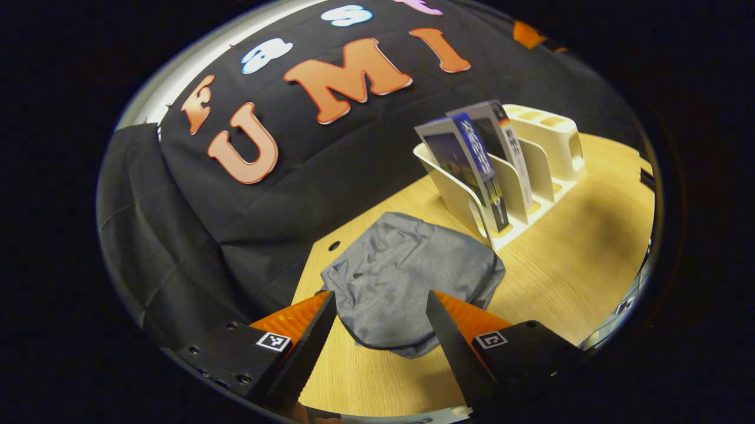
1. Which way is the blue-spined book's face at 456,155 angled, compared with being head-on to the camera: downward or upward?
Down
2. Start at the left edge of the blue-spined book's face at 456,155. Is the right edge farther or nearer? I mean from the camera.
Nearer
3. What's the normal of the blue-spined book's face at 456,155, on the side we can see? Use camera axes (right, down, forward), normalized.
x=-0.86, y=0.51, z=0.05
